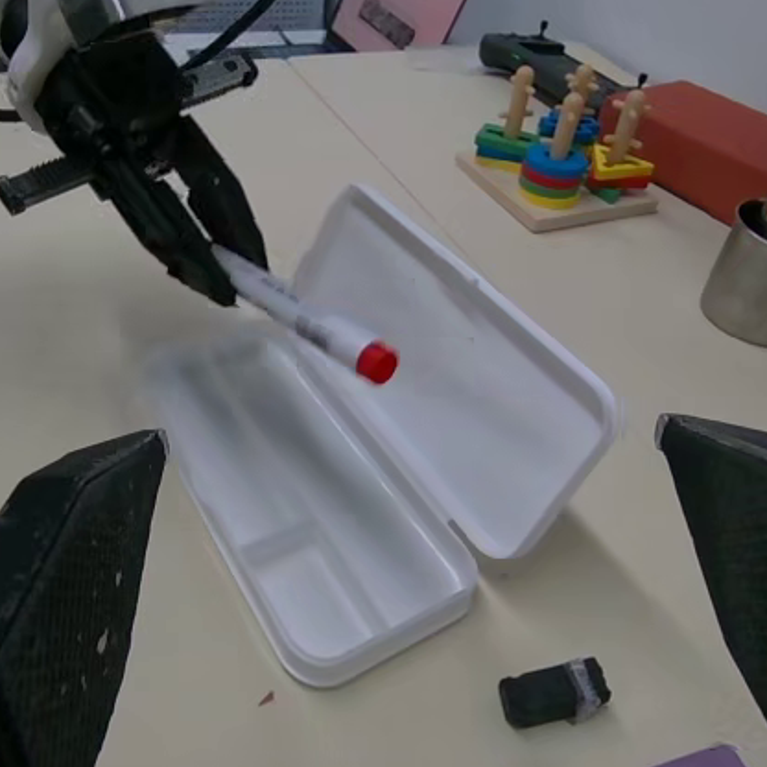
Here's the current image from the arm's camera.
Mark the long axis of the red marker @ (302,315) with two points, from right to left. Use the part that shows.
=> (393,374) and (208,255)
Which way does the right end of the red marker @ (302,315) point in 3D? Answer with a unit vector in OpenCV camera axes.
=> [0.73, 0.48, -0.50]
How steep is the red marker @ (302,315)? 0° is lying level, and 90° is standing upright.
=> 4 degrees
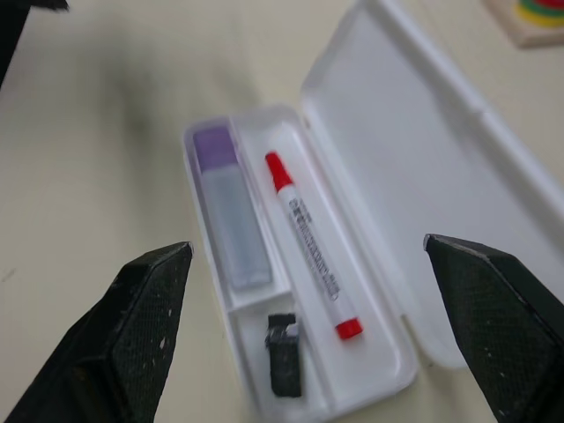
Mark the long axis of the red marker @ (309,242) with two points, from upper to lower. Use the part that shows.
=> (269,152) and (352,337)
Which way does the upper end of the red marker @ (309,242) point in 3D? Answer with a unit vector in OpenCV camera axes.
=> [-0.37, -0.86, 0.35]
